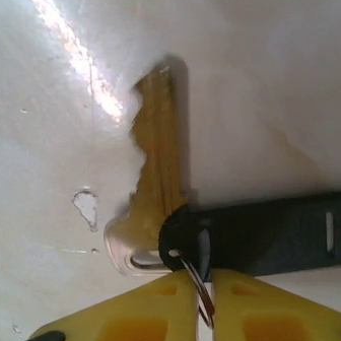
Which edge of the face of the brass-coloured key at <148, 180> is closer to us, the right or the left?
Right.

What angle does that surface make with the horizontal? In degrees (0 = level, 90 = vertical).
3 degrees.

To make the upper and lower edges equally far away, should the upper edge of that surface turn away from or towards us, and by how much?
Turn it 39 degrees away from us.

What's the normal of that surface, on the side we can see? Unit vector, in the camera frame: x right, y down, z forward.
[-0.19, 0.60, -0.78]

